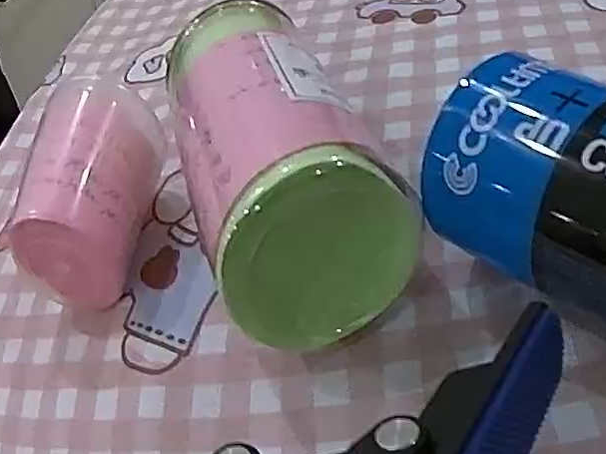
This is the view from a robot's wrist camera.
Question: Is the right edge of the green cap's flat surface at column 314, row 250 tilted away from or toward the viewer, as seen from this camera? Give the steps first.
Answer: Normal (right, down, forward): (0.30, 0.55, -0.78)
Result: away from the viewer

